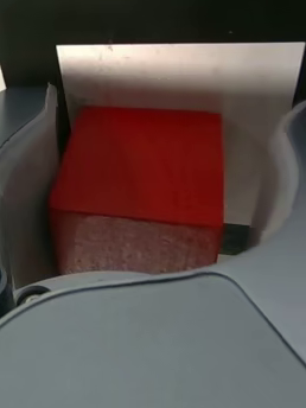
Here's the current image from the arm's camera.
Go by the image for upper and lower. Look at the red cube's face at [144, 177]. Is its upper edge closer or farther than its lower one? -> farther
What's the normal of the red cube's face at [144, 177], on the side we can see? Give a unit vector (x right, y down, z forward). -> [0.02, -0.57, -0.82]
